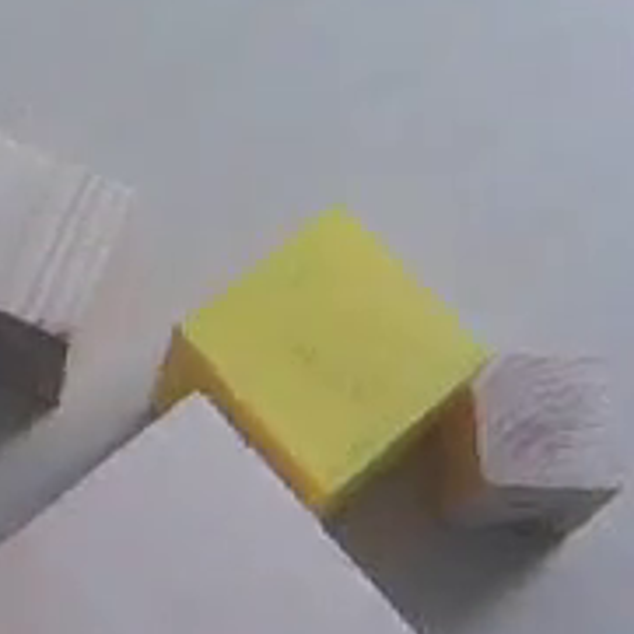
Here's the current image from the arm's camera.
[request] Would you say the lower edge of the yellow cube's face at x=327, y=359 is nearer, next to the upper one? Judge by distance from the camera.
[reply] Yes.
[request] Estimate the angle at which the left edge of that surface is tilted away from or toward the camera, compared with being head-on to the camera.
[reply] 14° toward.
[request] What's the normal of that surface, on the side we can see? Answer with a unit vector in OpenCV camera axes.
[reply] (0.22, -0.38, -0.90)
